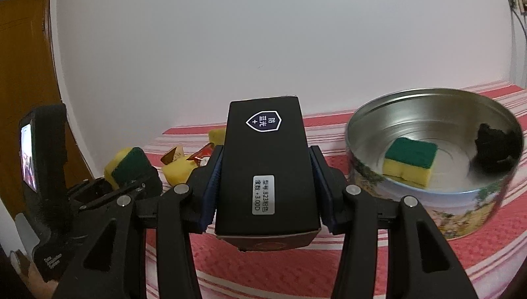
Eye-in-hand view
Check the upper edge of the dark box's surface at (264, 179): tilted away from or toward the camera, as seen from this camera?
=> Away
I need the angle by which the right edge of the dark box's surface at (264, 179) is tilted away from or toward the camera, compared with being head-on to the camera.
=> 6 deg toward
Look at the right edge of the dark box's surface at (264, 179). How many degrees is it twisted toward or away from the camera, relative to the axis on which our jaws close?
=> 6 deg toward
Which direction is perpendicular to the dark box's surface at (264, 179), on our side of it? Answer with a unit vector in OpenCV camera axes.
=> [-0.10, -0.58, -0.81]
